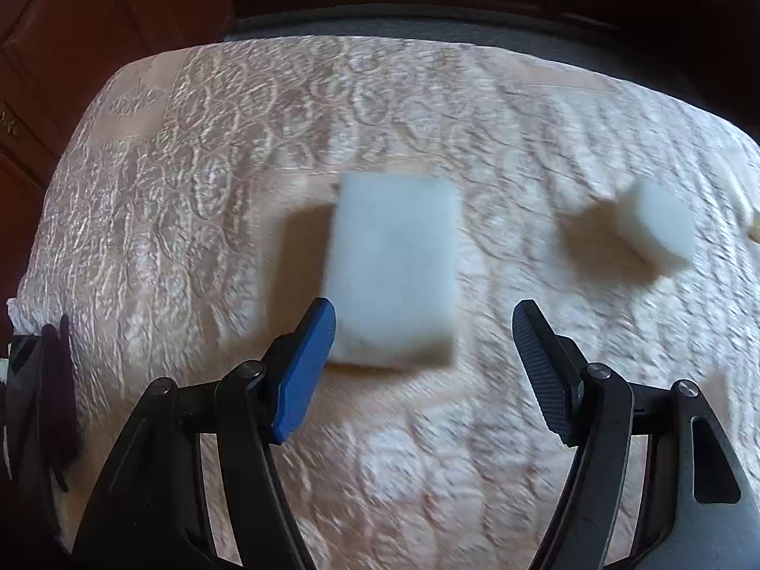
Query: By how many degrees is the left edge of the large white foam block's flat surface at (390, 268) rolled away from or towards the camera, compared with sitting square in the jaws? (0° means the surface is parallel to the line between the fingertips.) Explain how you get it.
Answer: Normal (right, down, forward): x=-0.09, y=-0.29, z=-0.95
Line between the fingertips: x=0.99, y=0.02, z=-0.12
Result: 1° towards.
